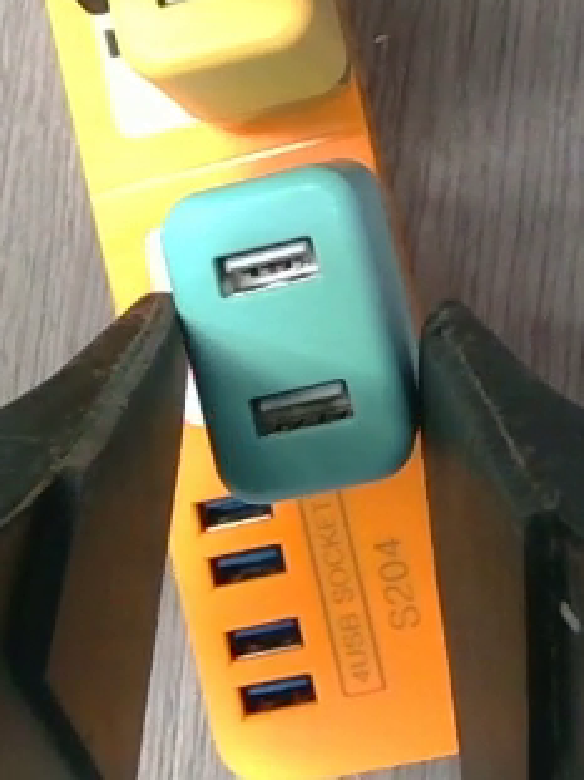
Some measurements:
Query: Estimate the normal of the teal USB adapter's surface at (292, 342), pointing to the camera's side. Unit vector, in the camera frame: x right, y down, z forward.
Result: (-0.11, 0.19, -0.98)
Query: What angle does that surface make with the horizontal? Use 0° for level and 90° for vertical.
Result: 2 deg
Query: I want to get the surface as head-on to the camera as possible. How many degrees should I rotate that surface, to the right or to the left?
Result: turn it 6 deg right
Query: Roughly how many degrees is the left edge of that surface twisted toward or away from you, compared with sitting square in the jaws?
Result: 5 deg away
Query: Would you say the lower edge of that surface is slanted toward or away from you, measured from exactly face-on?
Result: away
